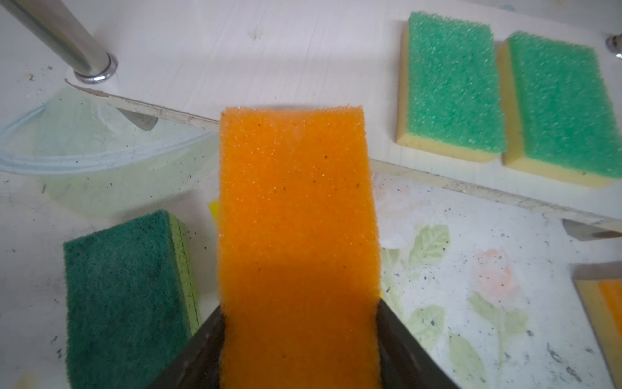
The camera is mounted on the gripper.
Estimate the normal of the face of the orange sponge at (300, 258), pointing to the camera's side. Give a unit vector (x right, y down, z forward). [0.10, -0.23, -0.97]
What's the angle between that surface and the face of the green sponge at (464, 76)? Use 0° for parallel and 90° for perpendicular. 5°.
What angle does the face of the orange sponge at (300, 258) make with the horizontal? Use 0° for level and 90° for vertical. 6°.
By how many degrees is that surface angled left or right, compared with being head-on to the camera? Right by 3°.
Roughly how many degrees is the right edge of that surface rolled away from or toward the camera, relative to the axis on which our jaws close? Away by 3°.
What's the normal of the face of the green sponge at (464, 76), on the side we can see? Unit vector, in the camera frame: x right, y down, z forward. [0.09, -0.31, -0.95]
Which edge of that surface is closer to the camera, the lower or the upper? Lower.
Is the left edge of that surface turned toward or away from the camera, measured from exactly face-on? Toward.
